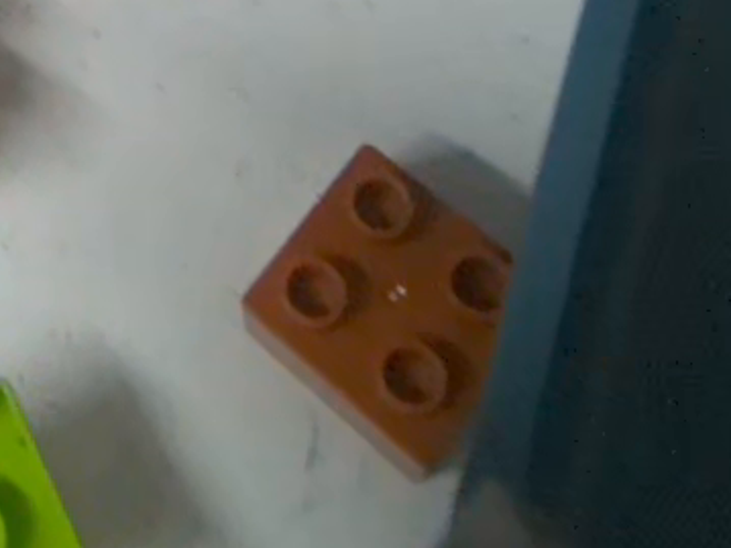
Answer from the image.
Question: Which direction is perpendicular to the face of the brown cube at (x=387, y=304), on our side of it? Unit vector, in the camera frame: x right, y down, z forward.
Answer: x=0.08, y=-0.20, z=-0.98

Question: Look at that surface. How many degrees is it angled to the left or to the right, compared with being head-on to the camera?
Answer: To the right by 6°.

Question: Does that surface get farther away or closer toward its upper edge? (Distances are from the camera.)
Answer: Farther away.

